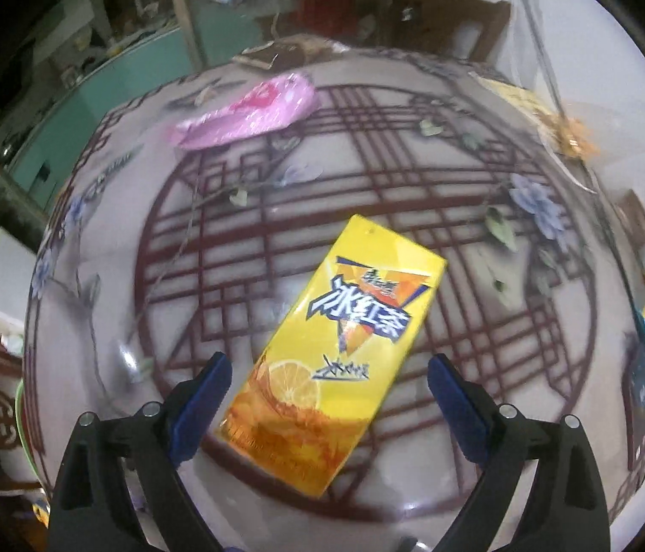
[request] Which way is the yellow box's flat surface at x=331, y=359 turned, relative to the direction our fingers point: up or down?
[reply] Up.
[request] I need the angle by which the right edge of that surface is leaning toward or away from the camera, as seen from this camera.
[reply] 0 degrees.
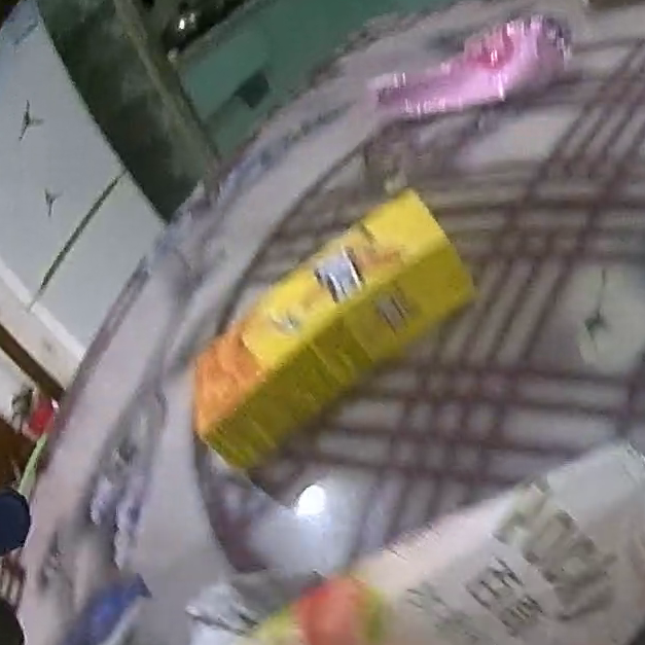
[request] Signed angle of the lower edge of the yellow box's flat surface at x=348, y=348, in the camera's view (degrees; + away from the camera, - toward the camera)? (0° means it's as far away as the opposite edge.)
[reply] 33
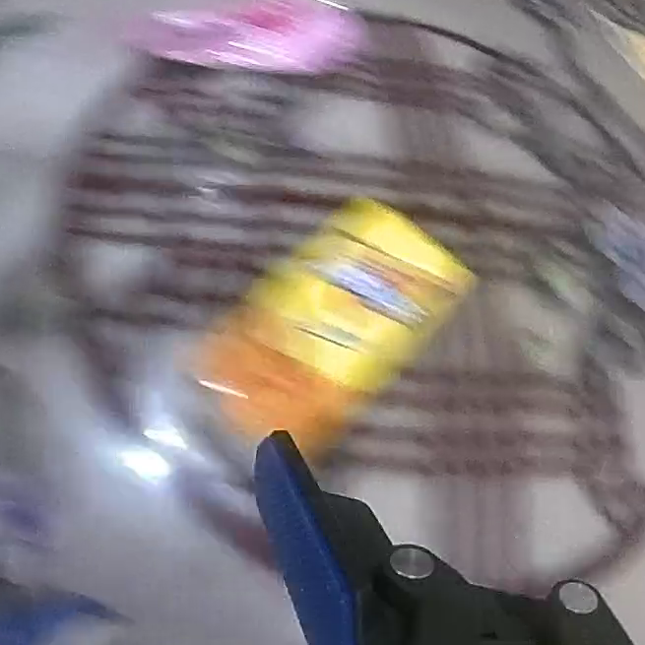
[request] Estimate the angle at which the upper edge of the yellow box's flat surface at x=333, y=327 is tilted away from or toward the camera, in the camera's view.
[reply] 30 degrees away.
